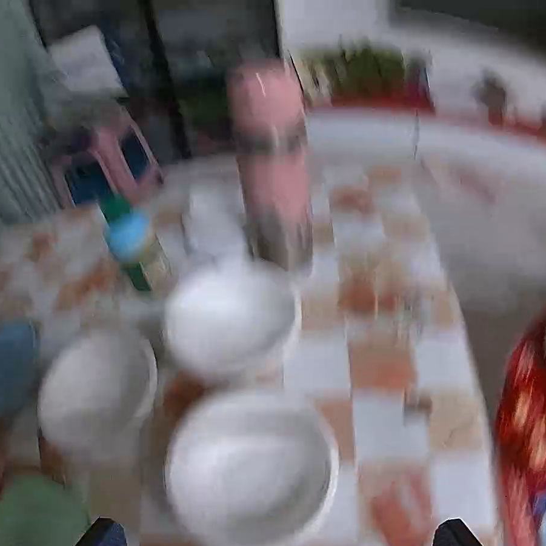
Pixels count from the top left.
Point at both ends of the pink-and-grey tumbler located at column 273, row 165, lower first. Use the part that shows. column 279, row 272 and column 266, row 60
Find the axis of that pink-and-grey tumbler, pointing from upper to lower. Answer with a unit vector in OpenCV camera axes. (0.06, 0.73, 0.69)
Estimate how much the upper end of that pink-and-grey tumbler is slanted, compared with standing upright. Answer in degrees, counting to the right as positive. 2
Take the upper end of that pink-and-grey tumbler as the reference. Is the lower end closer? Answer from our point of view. no
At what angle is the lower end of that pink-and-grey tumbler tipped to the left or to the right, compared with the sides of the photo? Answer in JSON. {"direction": "right", "degrees": 4}
